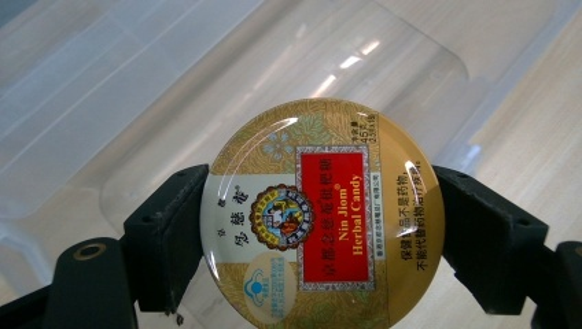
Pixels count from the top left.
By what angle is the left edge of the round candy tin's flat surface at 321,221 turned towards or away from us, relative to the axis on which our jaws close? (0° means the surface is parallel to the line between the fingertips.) 1 degree away from us
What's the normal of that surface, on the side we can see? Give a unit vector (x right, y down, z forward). x=-0.01, y=-0.10, z=-0.99
